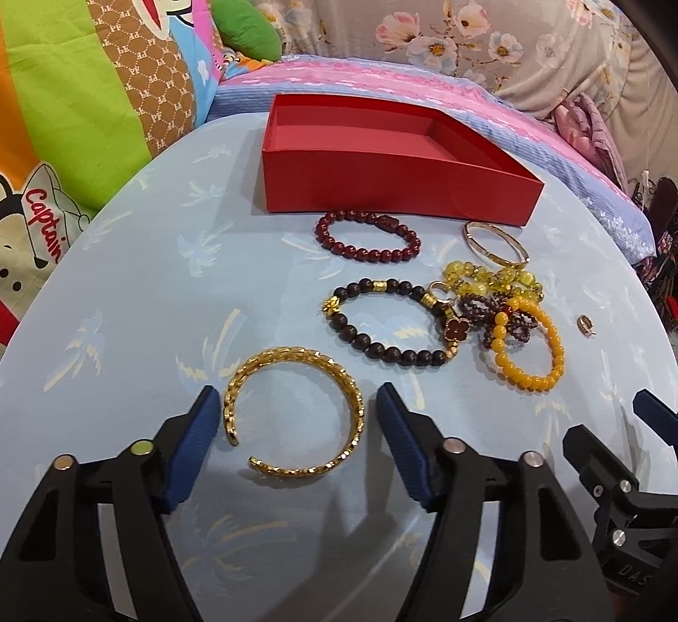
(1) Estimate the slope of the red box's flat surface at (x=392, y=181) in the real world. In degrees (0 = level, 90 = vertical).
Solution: 89 deg
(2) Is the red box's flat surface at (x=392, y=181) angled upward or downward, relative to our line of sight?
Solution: down
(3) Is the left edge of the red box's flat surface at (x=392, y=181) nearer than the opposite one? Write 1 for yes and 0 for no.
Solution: 1
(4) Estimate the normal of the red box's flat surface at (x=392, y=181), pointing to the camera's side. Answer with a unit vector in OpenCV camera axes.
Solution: [0.12, 0.81, -0.58]
